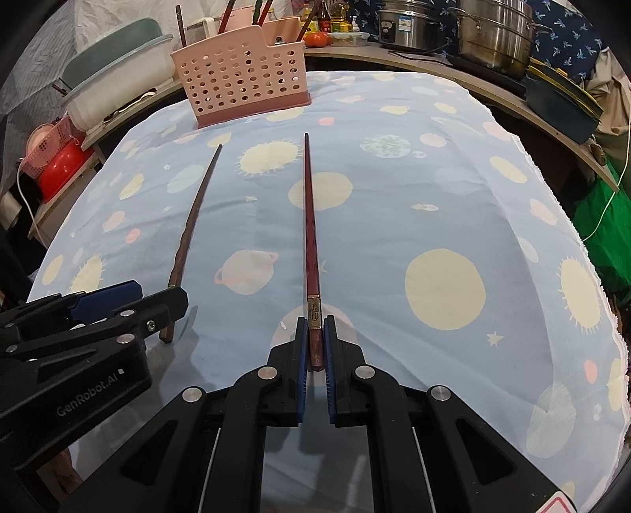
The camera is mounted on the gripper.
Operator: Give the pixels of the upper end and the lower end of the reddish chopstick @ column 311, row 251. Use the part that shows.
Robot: column 306, row 133 and column 317, row 370
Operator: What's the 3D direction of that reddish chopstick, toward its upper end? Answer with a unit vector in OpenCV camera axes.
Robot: (-0.05, -0.79, 0.61)
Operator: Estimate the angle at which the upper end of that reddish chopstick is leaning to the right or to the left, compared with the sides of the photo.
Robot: 3° left.
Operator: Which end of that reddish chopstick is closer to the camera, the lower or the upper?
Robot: Lower.
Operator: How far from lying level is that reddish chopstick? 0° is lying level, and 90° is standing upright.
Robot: 1°.
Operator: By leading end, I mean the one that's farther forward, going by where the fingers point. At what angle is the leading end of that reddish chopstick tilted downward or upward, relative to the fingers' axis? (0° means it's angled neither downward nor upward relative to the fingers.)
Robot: 40° up.
